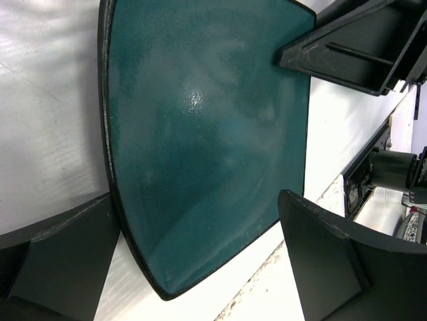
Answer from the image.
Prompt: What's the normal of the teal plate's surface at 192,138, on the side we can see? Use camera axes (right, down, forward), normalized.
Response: x=0.68, y=0.18, z=-0.71

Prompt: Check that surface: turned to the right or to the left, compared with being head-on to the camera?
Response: To the right

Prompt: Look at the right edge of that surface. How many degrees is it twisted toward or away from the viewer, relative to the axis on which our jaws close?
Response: Away from the viewer by 42 deg

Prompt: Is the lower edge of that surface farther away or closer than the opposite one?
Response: Farther away

